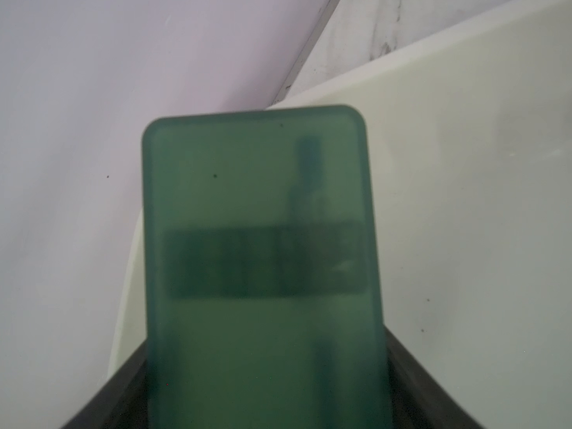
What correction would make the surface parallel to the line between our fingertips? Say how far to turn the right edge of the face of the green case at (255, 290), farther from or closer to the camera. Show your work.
Normal (right, down, forward): (0.04, 0.05, -1.00)
Line between the fingertips: (1.00, 0.01, 0.06)
Result: Turn it farther from the camera by 1°.
